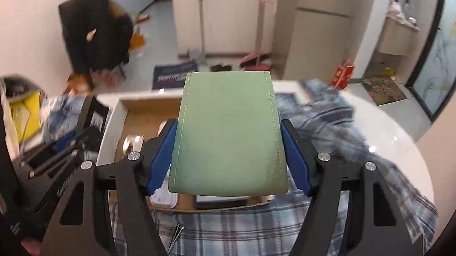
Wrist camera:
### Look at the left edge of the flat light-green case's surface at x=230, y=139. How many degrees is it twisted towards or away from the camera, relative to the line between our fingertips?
3° away

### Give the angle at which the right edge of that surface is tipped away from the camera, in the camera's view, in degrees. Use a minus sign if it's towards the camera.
-2

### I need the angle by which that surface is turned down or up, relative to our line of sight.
21° up

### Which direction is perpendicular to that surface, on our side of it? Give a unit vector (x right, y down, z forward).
x=-0.05, y=-0.43, z=-0.90

